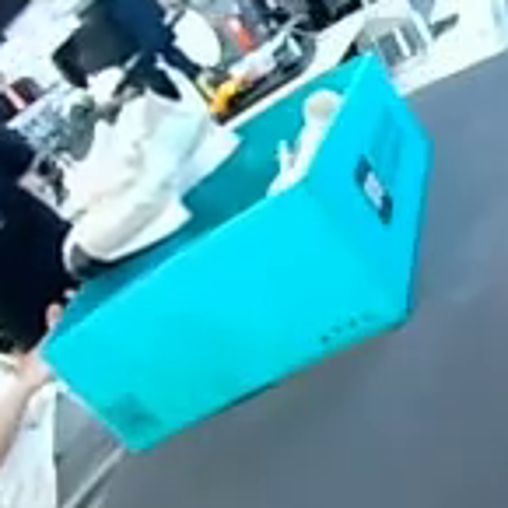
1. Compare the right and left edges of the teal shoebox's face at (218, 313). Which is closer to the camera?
right
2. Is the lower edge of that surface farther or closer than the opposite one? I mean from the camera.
farther
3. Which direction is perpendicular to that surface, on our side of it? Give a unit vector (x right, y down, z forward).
(-0.21, 0.51, -0.83)
